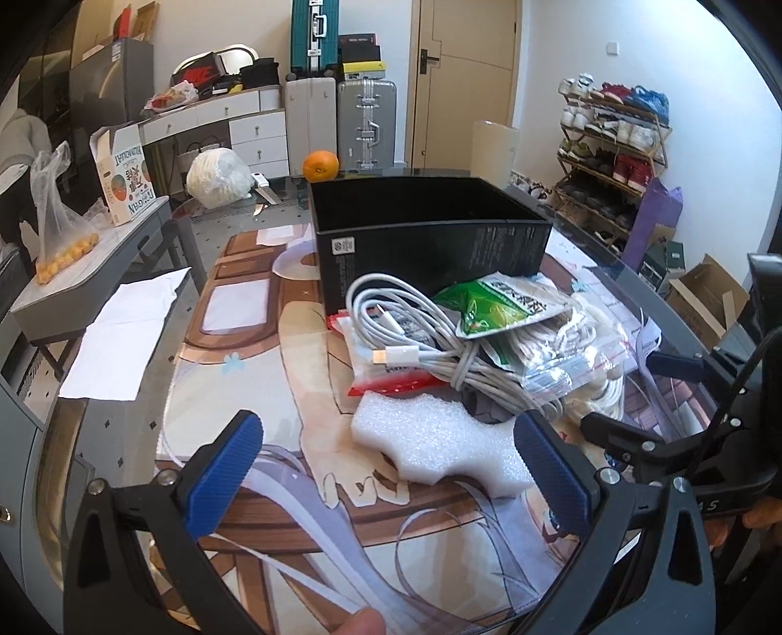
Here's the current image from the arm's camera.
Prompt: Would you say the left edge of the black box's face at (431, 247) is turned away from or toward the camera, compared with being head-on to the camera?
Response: Toward the camera.

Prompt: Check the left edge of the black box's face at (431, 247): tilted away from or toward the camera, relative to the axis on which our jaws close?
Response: Toward the camera.

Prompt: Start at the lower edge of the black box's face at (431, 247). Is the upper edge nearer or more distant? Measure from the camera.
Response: Nearer.

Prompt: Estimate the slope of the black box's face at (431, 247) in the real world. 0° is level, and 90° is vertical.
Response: 90 deg.

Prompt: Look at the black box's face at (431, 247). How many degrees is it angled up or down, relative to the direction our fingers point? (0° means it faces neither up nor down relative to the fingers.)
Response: Down by 27 deg.

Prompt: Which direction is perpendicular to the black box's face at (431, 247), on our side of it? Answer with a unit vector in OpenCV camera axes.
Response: x=0.29, y=0.63, z=-0.73

